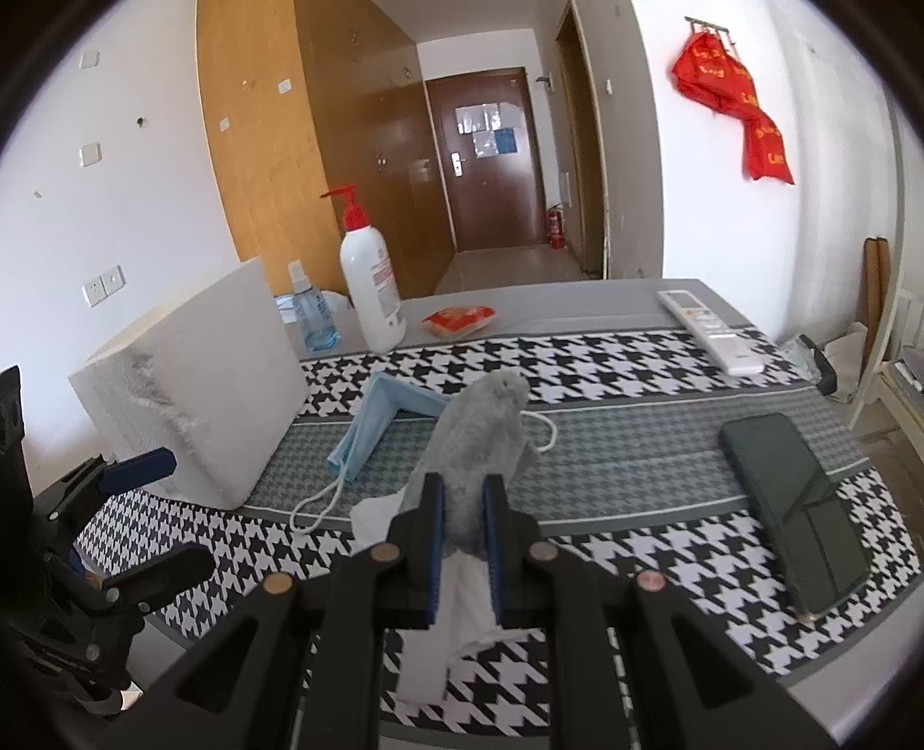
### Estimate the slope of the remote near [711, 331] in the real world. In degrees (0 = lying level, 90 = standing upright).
0 degrees

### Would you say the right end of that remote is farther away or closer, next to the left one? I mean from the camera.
closer

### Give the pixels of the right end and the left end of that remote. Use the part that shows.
[756, 379] and [662, 286]

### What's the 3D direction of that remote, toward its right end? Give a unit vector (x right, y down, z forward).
x=-0.06, y=0.55, z=-0.83

